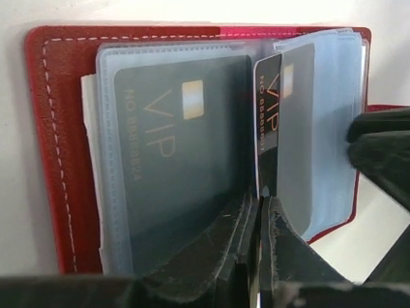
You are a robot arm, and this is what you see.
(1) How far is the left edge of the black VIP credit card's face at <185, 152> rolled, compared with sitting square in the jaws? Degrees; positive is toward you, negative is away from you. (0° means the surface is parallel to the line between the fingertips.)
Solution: 51
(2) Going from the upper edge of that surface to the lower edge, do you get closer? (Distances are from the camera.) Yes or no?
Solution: no
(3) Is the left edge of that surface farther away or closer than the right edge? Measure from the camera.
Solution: closer
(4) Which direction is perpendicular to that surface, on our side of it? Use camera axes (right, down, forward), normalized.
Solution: (0.66, 0.20, -0.73)
